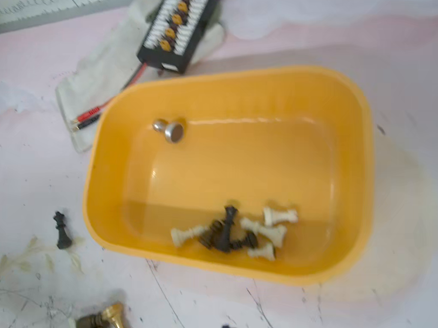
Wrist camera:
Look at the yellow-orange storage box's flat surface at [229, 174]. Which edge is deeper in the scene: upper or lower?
upper
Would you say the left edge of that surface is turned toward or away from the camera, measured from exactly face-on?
away
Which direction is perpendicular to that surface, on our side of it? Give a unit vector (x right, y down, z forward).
(-0.21, -0.30, -0.93)
